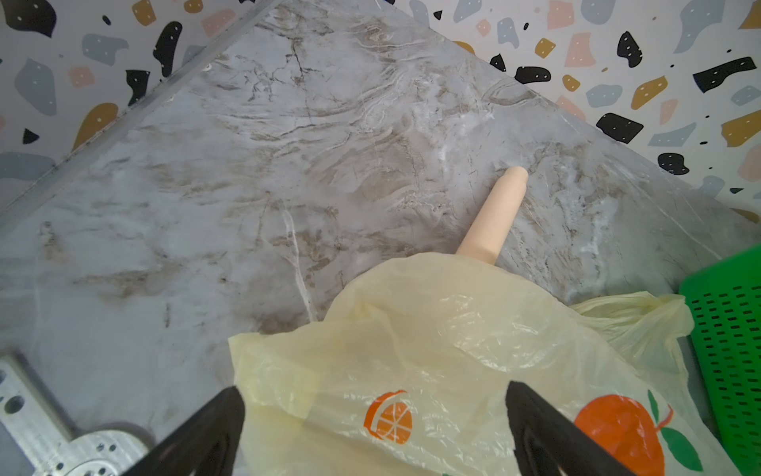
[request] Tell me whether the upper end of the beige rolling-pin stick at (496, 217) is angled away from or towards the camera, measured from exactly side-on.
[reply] Away from the camera.
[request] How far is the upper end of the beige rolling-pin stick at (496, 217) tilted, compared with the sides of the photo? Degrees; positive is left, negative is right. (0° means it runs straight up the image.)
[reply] -27
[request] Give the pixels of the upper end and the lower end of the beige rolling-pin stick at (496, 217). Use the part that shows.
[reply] (522, 167) and (472, 263)
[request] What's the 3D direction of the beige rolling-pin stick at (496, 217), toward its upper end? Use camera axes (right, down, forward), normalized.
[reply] x=0.55, y=-0.69, z=0.47
